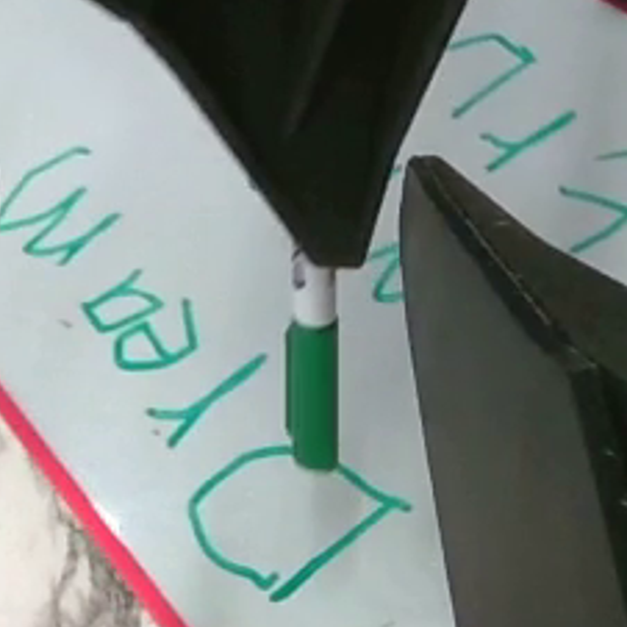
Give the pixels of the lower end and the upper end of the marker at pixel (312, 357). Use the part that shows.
(312, 470) and (313, 251)
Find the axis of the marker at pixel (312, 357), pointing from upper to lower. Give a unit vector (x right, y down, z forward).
(-0.01, 0.77, 0.64)
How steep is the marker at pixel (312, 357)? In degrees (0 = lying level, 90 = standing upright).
40 degrees
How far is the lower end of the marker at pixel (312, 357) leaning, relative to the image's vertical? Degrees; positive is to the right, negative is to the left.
0
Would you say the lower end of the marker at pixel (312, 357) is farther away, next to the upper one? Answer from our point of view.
yep
